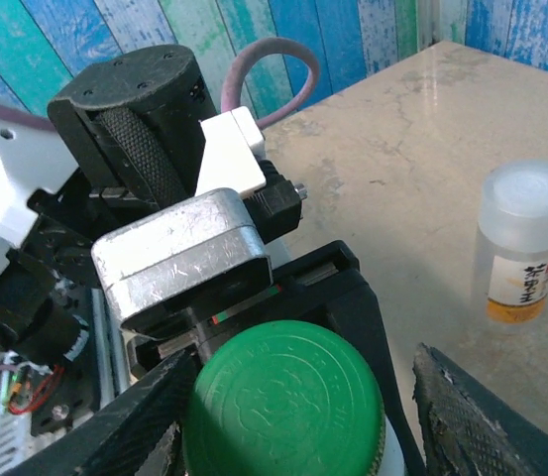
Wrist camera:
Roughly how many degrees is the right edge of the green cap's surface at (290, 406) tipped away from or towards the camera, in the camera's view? 7° towards
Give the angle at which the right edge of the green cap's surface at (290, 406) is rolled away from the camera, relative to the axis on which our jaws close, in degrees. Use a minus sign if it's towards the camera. -4
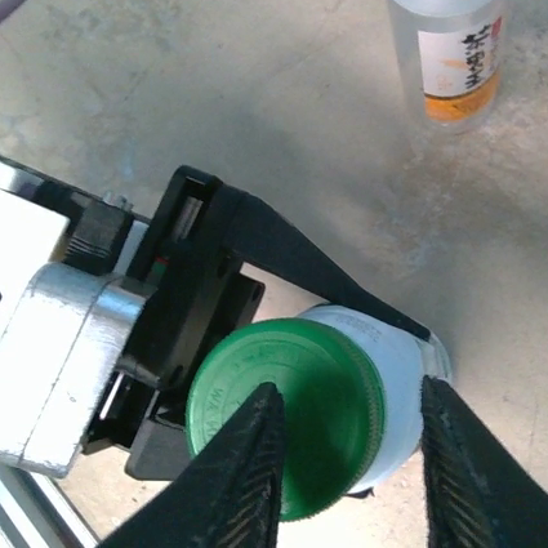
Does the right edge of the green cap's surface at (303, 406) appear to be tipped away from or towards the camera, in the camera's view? towards
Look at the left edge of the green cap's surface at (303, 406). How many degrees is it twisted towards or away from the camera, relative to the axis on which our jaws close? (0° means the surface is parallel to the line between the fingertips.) 4° away
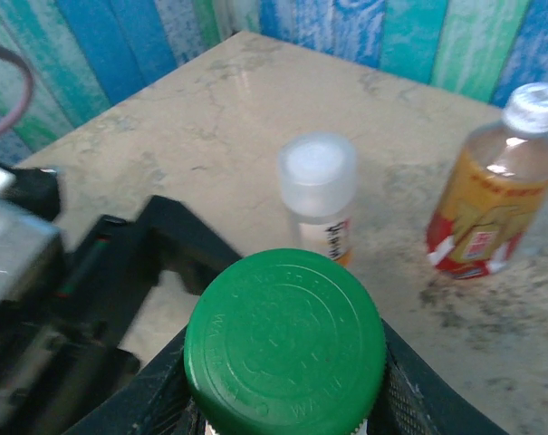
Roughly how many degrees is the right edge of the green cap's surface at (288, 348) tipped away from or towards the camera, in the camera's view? 2° away
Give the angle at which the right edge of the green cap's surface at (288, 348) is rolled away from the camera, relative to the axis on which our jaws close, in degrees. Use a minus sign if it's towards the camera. 2
